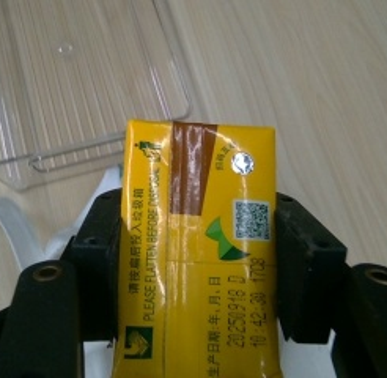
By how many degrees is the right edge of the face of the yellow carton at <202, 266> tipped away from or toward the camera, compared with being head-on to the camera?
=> 8 degrees away
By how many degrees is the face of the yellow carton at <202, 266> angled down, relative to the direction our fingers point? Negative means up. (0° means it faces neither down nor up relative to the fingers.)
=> -30
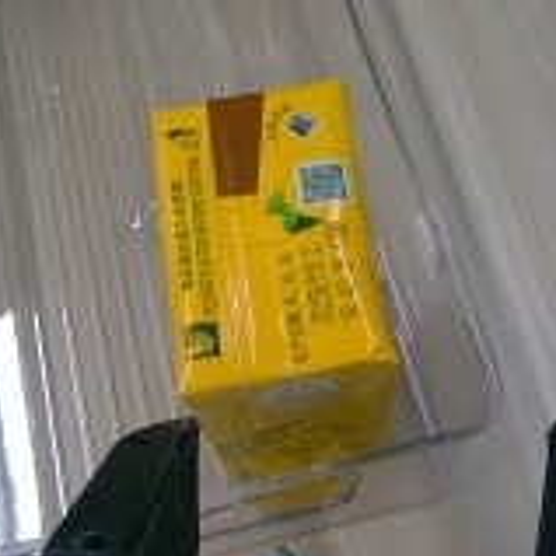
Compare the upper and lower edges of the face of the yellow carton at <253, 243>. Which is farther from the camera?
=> Upper
